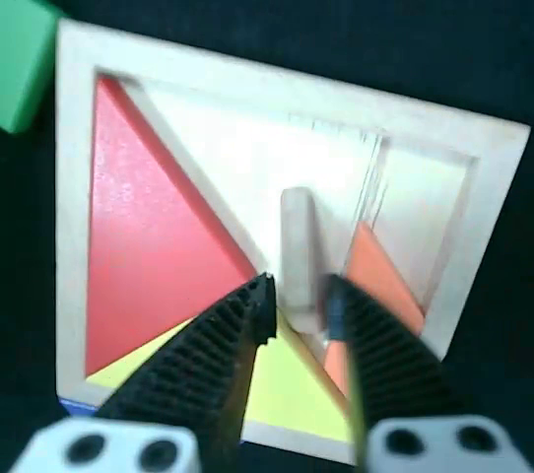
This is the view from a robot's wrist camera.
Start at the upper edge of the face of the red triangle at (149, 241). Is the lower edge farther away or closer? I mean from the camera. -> farther away
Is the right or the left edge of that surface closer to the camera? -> the right edge
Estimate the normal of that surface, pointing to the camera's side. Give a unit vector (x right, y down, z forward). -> x=-0.13, y=0.37, z=-0.92
